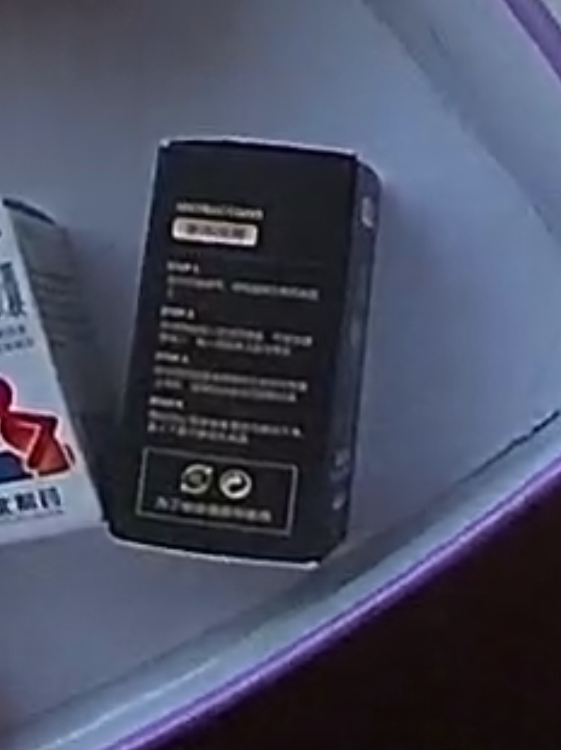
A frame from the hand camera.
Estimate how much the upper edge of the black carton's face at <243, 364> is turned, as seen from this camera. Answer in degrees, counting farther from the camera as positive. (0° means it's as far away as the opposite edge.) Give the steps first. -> Normal (right, down, forward): (-0.15, -0.01, -0.99)
Result: 1
